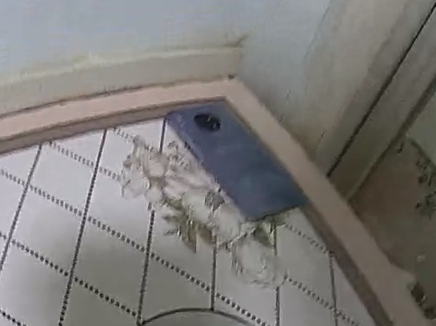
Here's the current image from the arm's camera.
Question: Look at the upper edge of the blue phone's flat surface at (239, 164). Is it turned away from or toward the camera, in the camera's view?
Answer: Away from the camera

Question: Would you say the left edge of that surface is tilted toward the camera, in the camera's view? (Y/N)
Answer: Y

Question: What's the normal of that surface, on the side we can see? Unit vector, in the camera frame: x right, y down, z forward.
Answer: x=0.29, y=-0.69, z=-0.67

